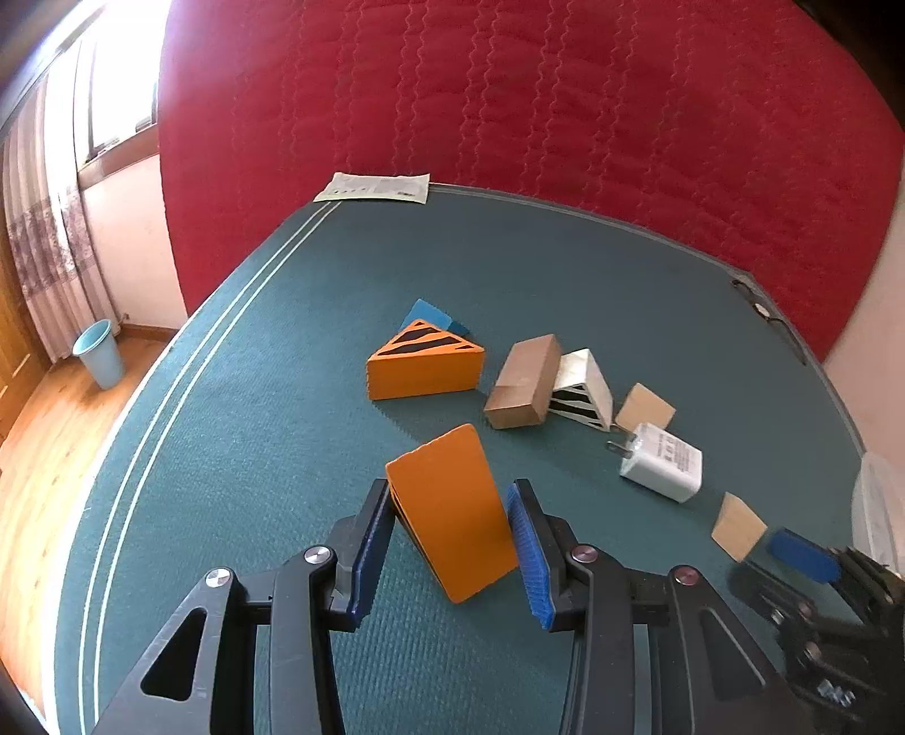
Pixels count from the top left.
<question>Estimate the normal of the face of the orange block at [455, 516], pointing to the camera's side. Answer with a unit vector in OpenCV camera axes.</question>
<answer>x=0.37, y=-0.03, z=-0.93</answer>
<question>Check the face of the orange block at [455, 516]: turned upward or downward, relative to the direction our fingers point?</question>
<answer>Upward.</answer>
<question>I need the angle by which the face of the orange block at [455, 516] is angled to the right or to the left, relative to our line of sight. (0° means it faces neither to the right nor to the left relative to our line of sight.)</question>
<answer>24 deg to the right.</answer>
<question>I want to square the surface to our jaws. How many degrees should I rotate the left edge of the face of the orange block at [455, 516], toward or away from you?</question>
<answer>Turn it 21 deg away from me.</answer>
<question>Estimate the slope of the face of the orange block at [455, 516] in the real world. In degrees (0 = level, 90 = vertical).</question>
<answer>44 deg.</answer>
